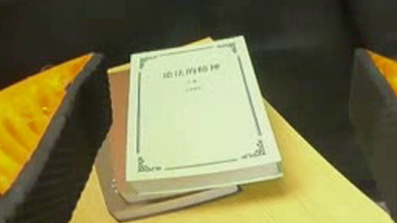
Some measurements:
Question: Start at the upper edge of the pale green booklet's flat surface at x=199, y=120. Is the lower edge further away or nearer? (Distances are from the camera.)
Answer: nearer

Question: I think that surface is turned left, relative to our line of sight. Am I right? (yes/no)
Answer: yes

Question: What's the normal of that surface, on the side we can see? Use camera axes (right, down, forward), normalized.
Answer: [-0.26, -0.57, -0.78]

